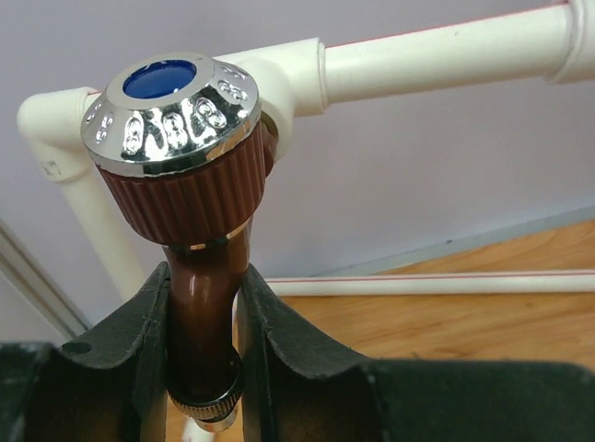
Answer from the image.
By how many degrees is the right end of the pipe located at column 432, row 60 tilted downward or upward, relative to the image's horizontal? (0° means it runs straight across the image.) Upward by 8 deg.
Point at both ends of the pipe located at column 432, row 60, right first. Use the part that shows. column 571, row 39 and column 325, row 74
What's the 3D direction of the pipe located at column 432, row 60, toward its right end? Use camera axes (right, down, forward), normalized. x=0.99, y=-0.02, z=-0.14
